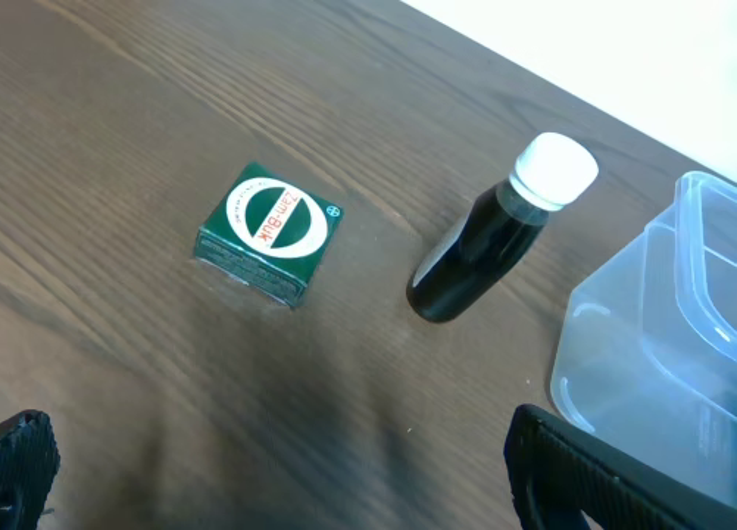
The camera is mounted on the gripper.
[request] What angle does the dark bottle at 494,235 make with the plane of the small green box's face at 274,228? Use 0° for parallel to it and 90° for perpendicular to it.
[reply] 85 degrees
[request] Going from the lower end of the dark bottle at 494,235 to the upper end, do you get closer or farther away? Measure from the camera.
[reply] closer
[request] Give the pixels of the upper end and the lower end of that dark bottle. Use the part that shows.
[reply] 582,146 and 418,313
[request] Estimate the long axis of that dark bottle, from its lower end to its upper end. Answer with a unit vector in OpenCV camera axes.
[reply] (0.45, -0.61, -0.65)
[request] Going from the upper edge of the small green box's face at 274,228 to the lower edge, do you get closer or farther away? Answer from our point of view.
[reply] closer
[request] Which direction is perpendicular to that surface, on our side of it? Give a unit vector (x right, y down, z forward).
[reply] (0.41, -0.57, -0.72)
